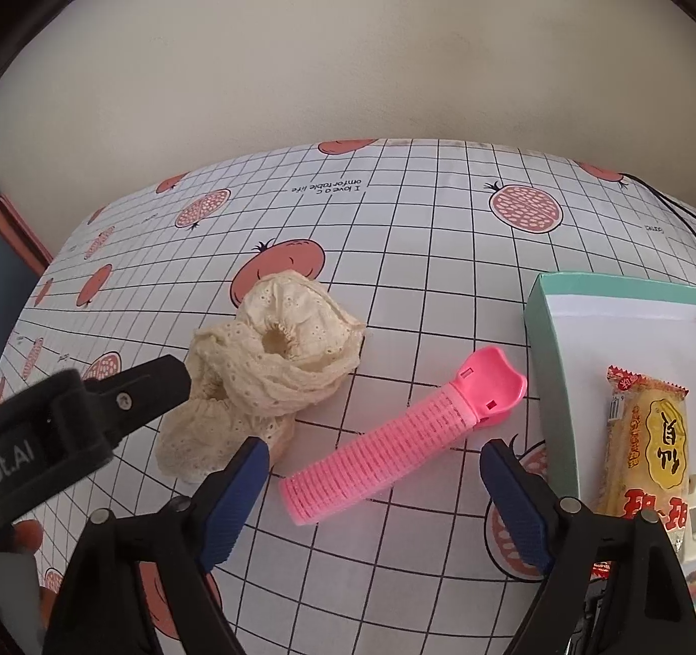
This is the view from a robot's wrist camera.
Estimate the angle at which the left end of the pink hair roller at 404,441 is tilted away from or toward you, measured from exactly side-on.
2 deg toward

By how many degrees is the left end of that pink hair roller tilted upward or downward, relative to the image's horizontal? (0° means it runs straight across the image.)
32 deg down

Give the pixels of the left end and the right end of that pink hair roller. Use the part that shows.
285,508 and 516,365

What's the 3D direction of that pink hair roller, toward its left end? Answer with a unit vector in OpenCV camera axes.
x=-0.86, y=0.50, z=-0.07

